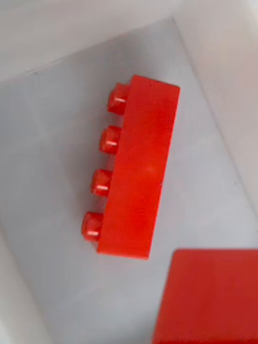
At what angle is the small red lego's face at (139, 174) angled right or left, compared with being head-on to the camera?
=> 5° right
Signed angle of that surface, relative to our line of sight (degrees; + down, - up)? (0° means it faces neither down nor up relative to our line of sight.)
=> 2
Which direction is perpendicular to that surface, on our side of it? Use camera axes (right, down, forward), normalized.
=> x=0.08, y=0.02, z=-1.00
